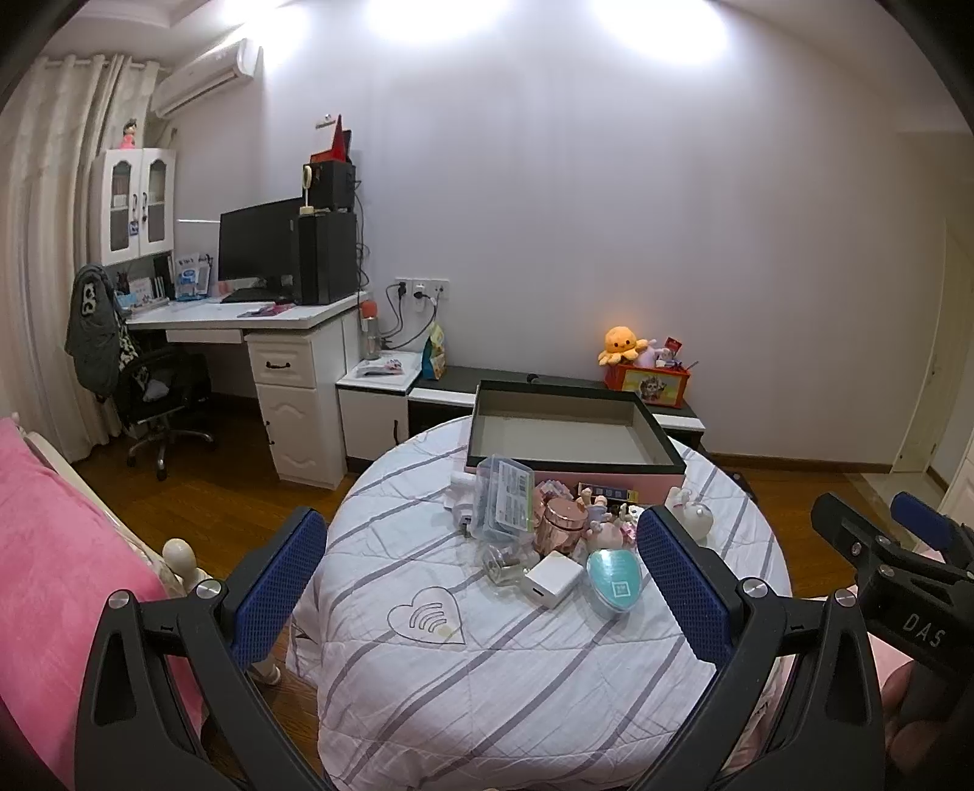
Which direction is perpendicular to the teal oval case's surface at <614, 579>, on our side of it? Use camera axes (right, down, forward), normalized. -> (0.03, -0.85, -0.53)
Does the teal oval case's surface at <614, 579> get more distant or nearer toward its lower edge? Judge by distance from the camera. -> Nearer.
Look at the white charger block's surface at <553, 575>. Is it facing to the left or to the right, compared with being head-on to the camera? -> Right.
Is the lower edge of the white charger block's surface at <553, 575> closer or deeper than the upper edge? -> Closer.
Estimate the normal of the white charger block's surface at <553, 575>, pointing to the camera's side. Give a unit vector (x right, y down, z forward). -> (0.08, -0.92, -0.37)
